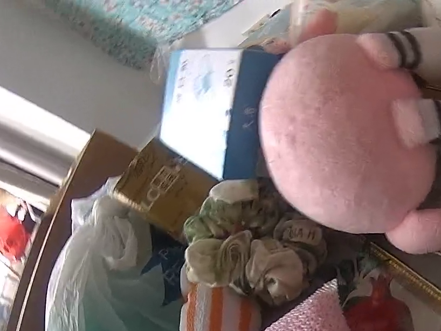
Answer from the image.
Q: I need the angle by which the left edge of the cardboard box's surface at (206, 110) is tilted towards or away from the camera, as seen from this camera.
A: away by 65 deg
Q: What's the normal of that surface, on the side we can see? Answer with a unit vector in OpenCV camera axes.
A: (-0.89, 0.04, -0.46)
